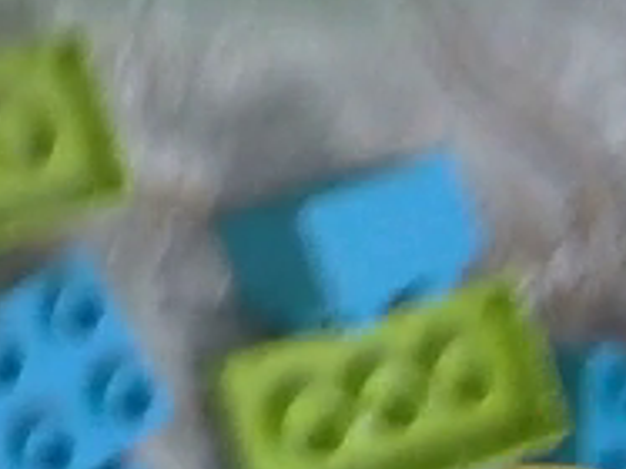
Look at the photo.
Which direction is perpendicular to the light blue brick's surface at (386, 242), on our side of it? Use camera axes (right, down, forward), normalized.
(0.49, -0.09, -0.86)

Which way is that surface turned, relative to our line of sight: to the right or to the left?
right

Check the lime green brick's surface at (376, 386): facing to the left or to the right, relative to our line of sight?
right

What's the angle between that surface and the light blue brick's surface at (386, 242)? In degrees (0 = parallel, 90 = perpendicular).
2°

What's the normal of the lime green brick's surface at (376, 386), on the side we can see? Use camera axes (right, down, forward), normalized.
(0.47, -0.09, -0.88)

